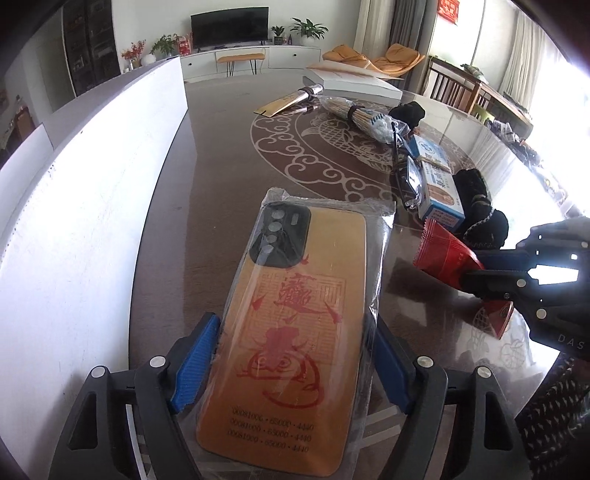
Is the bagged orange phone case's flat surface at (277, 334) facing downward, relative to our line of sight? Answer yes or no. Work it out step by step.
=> Normal (right, down, forward): x=0.02, y=-0.60, z=-0.80
Result: No
